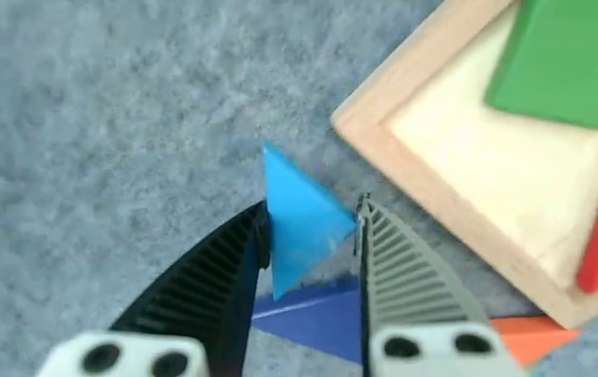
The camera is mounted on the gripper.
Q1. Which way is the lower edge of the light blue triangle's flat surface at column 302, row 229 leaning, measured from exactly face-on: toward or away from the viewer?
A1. away from the viewer

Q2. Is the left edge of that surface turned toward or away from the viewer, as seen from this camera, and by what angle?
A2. 9° away from the viewer

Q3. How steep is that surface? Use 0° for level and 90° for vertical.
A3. 13°

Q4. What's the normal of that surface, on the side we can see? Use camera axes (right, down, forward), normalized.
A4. (-0.15, 0.36, -0.92)

